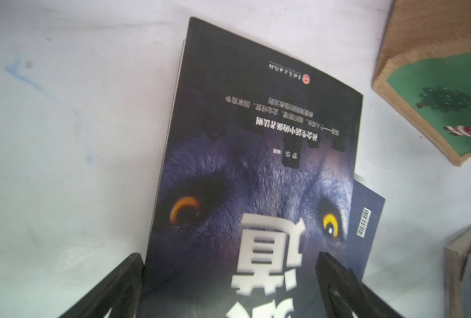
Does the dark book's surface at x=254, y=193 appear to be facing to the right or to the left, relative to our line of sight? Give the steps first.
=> Normal (right, down, forward): [0.38, -0.06, -0.92]
Result: To the right.
